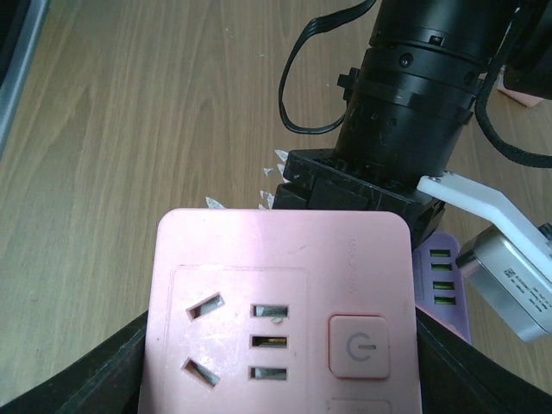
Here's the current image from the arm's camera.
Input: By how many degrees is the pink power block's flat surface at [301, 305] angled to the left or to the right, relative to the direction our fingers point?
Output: to the left by 2 deg
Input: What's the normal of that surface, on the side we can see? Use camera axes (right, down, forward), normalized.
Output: (-0.04, -0.21, -0.98)
